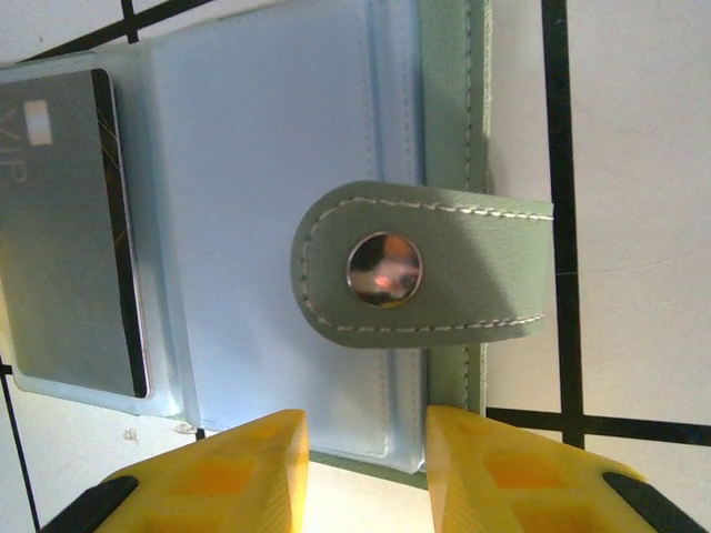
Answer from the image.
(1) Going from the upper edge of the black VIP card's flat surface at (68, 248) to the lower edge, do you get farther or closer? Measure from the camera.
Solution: Farther.
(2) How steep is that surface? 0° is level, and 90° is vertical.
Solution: 2°.
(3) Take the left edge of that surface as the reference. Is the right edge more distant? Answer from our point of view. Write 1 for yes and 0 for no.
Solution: 0
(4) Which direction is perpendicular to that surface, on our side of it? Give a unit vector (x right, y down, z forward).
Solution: (-0.38, 0.16, -0.91)
